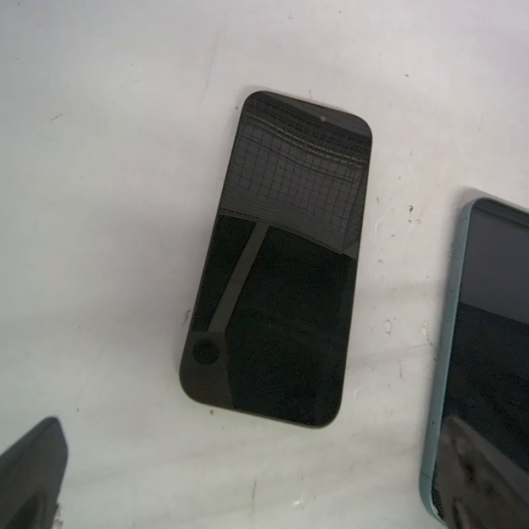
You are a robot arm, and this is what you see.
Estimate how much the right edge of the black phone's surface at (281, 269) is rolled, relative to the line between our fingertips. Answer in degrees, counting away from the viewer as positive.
8
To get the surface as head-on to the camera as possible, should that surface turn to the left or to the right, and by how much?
Turn it 13 degrees left.
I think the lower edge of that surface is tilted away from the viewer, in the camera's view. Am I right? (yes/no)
No.
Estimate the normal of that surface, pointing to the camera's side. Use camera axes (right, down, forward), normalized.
[0.18, -0.20, -0.96]
